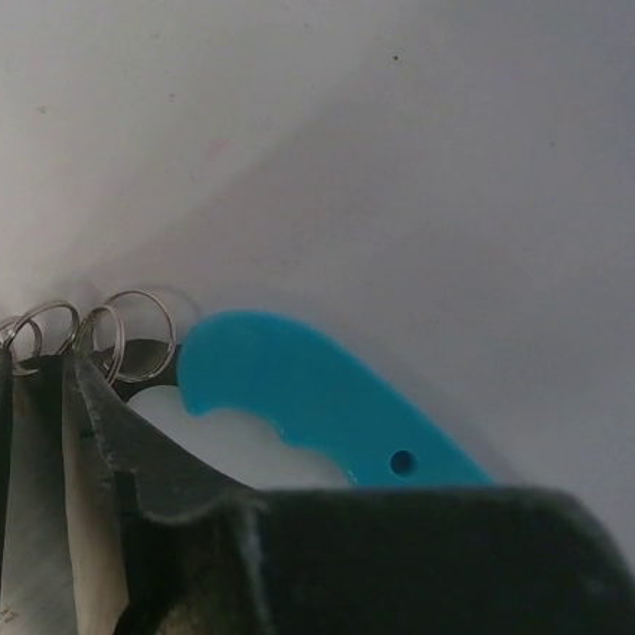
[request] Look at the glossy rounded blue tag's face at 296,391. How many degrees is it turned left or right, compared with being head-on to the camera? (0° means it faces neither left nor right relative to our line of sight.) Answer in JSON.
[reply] {"direction": "right", "degrees": 14}
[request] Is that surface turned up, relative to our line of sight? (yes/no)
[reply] No
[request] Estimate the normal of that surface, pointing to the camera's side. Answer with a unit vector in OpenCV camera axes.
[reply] [0.26, 0.11, -0.96]
